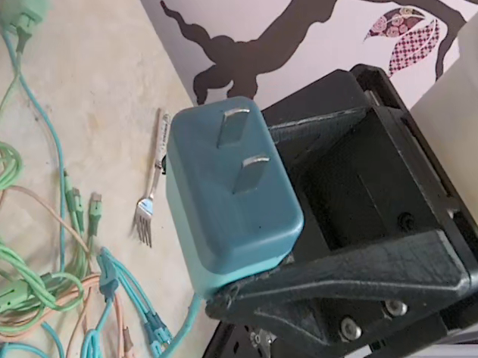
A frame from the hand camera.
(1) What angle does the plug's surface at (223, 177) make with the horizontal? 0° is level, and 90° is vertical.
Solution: 49 degrees
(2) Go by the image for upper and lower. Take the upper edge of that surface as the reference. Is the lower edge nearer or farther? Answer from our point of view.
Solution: nearer
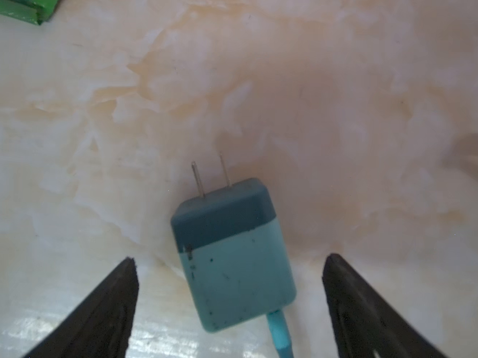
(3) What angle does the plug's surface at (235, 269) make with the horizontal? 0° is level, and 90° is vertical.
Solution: 3 degrees
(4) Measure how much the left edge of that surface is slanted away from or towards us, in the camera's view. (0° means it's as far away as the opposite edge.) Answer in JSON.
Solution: {"direction": "towards", "degrees": 3}
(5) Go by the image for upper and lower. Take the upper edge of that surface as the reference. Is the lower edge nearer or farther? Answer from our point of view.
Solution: farther
